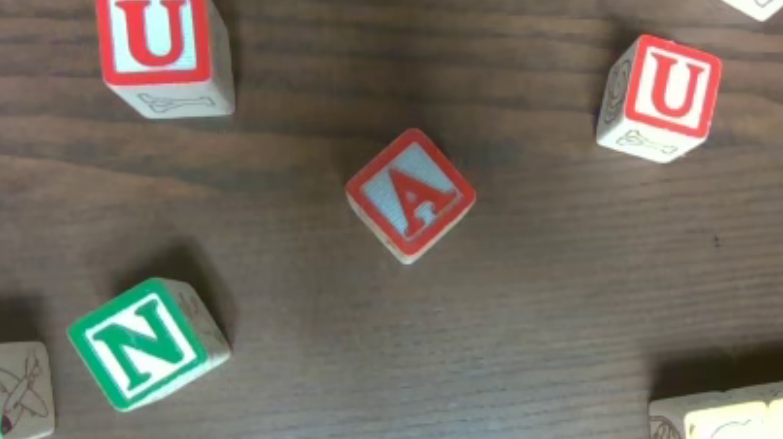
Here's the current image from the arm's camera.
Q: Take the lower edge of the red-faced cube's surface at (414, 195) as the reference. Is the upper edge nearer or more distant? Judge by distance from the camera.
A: More distant
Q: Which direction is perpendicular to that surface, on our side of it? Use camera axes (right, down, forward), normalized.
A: x=0.01, y=-0.14, z=-0.99
